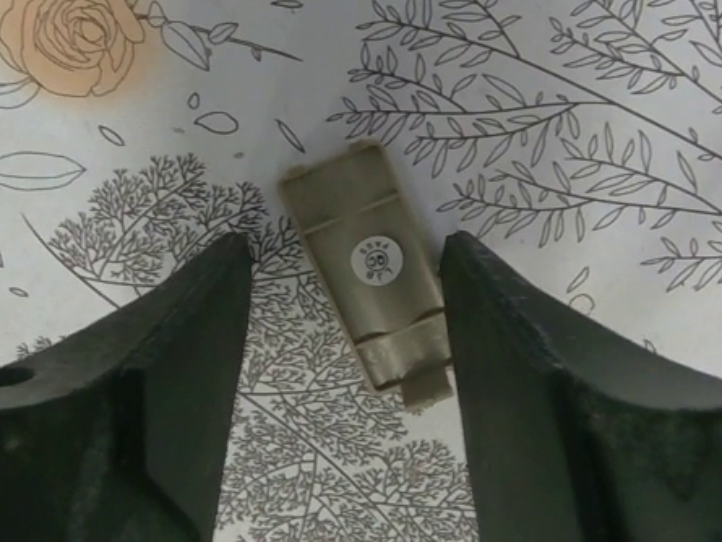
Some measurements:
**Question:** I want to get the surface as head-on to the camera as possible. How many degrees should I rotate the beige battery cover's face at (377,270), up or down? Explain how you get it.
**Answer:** Normal (right, down, forward): (0.04, 0.40, -0.92)
Result: turn it up by 23 deg

